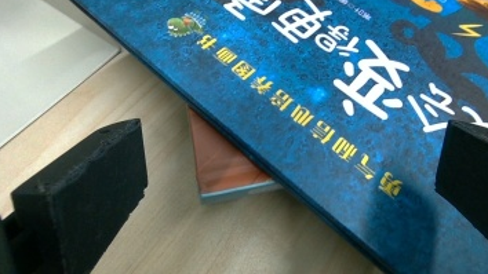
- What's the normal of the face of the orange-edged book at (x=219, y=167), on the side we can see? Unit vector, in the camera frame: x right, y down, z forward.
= [0.09, -0.42, -0.91]
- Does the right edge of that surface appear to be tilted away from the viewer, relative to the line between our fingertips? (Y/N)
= Y
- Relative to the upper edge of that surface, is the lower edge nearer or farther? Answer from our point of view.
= nearer
